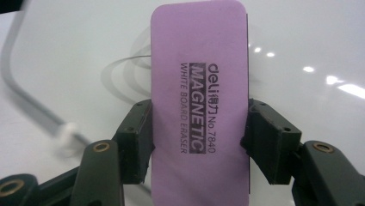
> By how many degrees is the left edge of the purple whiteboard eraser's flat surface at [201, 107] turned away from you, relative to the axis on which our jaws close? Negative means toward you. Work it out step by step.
Normal (right, down, forward): x=-0.10, y=0.10, z=-0.99
Line between the fingertips: x=1.00, y=0.01, z=0.01
Result: 6
